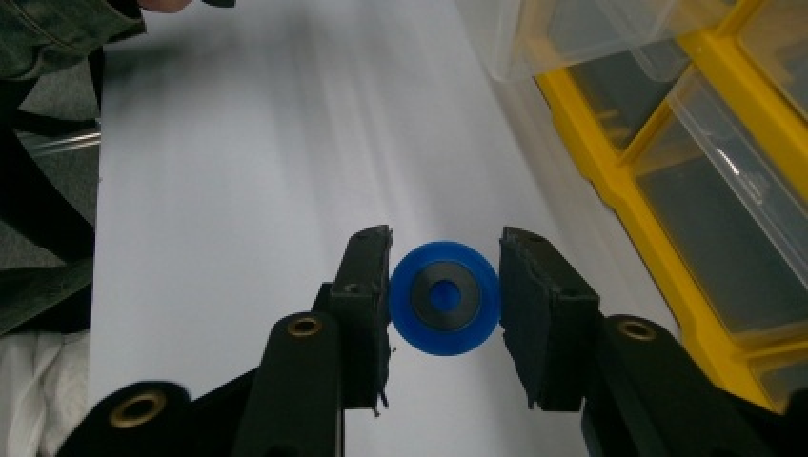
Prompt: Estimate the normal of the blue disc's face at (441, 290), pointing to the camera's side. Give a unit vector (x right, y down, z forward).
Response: (-0.07, -0.18, -0.98)

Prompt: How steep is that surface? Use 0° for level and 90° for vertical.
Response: 15°

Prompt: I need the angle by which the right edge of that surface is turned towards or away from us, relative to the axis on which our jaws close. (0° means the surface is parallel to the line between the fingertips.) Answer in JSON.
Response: {"direction": "towards", "degrees": 5}

